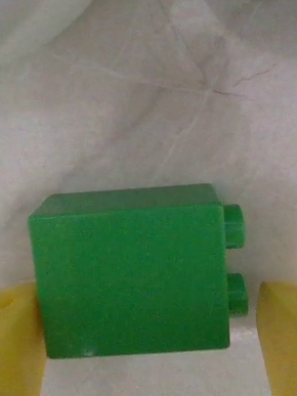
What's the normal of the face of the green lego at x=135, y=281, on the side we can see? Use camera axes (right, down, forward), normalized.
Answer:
x=-0.03, y=0.22, z=-0.98
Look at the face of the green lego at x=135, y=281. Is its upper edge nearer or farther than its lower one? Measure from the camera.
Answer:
Nearer.
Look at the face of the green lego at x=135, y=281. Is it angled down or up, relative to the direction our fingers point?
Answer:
Up.
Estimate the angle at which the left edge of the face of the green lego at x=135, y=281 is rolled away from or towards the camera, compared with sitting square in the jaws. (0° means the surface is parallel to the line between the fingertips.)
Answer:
1 degree away.
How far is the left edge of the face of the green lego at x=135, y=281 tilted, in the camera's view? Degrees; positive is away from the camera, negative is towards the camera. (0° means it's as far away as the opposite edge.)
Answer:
3
